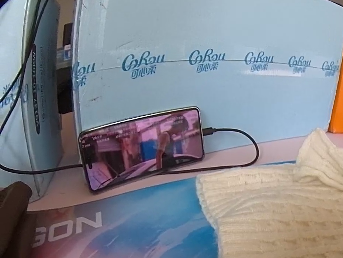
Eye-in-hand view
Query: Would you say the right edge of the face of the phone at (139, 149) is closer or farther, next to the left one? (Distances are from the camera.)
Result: farther
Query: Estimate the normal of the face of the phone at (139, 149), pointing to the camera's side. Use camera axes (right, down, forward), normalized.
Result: [0.35, -0.04, -0.94]
